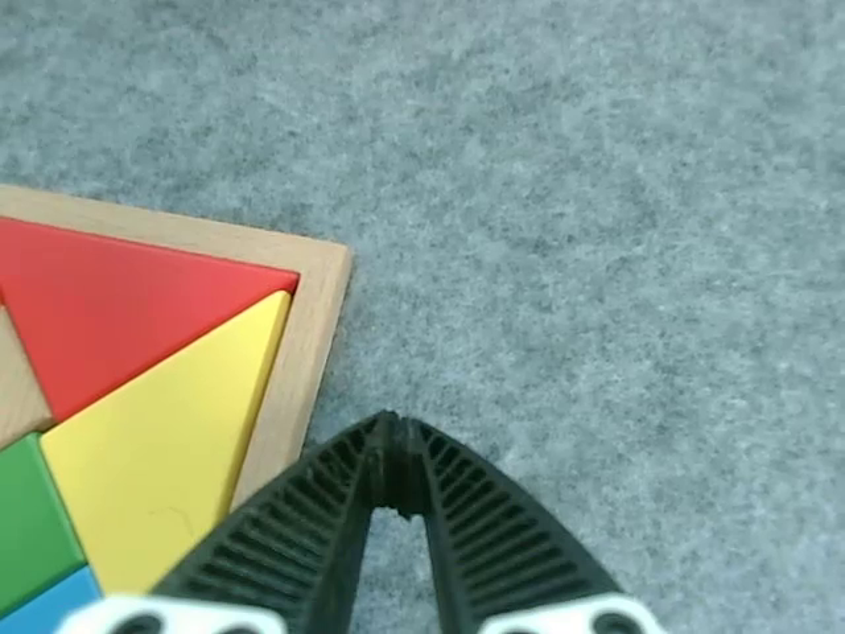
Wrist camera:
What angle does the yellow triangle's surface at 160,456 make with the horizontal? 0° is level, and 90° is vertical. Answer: 0 degrees
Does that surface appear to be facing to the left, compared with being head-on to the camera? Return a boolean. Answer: true
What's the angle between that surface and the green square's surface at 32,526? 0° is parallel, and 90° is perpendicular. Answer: 3 degrees
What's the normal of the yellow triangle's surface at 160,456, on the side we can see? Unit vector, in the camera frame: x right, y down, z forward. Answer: x=-0.11, y=-0.27, z=-0.96
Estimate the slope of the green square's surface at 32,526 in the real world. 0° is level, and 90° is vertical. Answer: 3 degrees
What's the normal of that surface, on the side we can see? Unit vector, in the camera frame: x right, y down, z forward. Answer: x=-0.07, y=-0.30, z=-0.95
